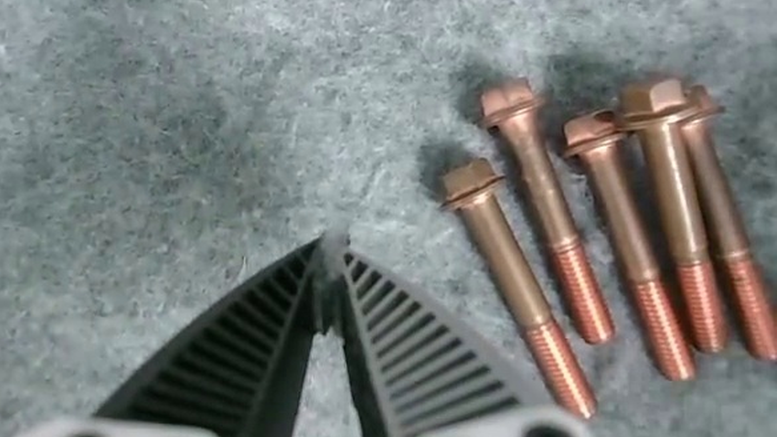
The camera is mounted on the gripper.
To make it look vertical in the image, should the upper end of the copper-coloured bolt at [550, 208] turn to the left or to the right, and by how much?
turn it 21° right
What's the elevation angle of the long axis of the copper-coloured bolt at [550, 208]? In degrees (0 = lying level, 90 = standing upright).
5°
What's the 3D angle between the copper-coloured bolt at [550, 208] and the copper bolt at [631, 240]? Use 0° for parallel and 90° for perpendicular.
2°
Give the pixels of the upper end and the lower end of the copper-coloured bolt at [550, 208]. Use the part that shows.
[504, 84] and [601, 342]
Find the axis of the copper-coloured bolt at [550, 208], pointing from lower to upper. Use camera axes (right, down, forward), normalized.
[-0.34, -0.94, -0.05]
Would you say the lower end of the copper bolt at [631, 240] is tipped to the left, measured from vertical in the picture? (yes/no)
no
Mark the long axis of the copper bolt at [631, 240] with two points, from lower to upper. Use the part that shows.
[679, 381] and [588, 113]
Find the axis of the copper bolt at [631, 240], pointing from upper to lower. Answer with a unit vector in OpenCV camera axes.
[0.30, 0.95, 0.06]
